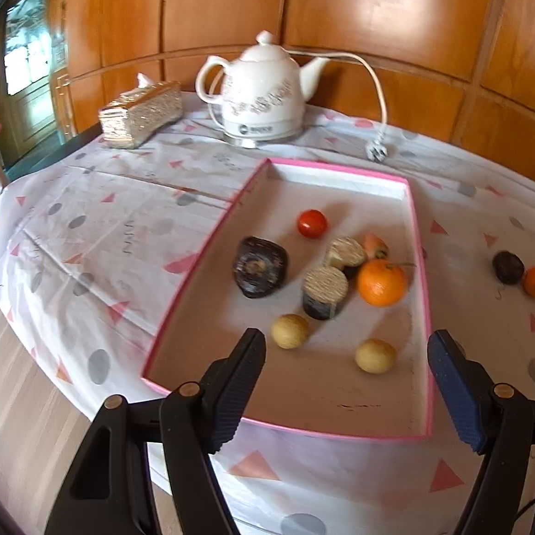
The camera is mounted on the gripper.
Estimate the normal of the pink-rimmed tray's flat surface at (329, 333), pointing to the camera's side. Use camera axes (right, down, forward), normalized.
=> [-0.06, -0.66, -0.75]
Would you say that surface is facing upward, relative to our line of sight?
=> Yes.
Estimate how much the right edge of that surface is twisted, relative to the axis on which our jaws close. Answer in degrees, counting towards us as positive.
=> -7
